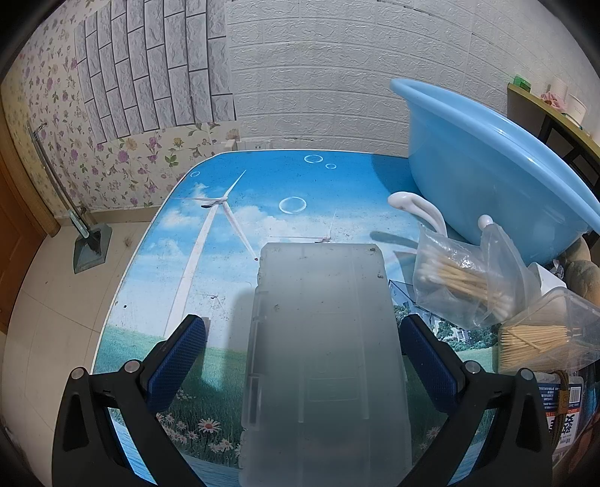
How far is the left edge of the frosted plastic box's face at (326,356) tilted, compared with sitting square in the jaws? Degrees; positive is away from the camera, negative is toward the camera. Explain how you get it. Normal (right, down, forward): x=0.00, y=-0.65, z=-0.76
Line between the fingertips: x=1.00, y=0.01, z=0.01
Result: 1
